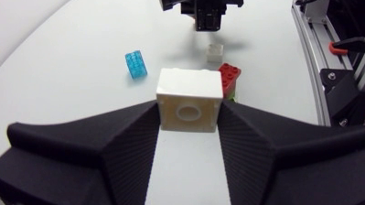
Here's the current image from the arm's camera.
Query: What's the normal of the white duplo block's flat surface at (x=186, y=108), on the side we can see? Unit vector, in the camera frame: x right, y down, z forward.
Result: (-0.02, 0.70, -0.72)
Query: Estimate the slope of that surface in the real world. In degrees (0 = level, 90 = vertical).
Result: 80°.
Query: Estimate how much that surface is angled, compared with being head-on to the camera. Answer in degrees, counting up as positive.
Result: -46
